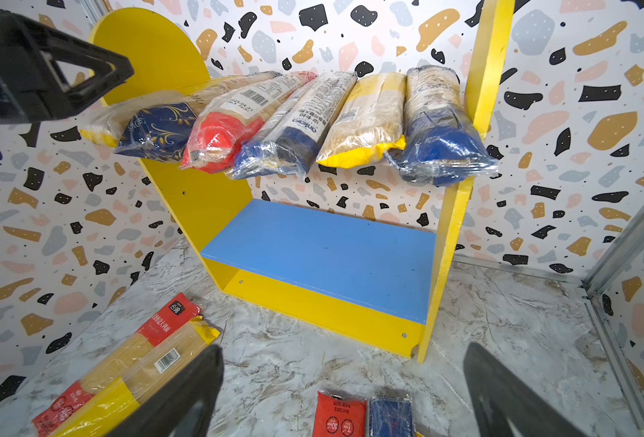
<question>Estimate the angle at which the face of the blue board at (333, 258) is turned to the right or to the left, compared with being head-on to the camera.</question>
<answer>8 degrees left</answer>
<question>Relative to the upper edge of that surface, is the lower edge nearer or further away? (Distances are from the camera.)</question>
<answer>nearer</answer>
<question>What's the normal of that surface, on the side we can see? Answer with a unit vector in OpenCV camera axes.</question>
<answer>(-0.13, -0.76, -0.63)</answer>
